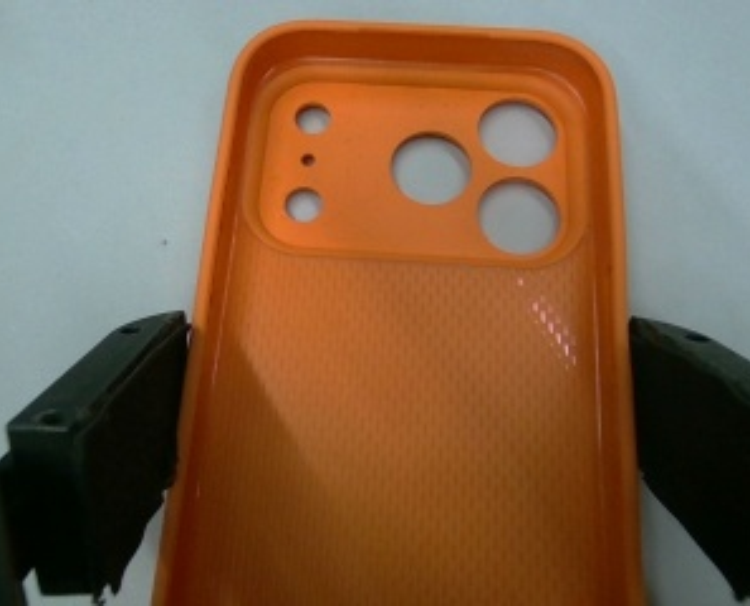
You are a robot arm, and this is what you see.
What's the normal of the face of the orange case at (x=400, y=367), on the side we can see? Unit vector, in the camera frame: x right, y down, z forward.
(0.00, -0.26, -0.96)
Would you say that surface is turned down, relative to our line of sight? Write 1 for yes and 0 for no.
0
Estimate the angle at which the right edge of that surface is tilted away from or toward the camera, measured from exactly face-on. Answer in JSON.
{"direction": "away", "degrees": 3}
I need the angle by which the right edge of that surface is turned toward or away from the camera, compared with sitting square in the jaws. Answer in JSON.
{"direction": "toward", "degrees": 3}
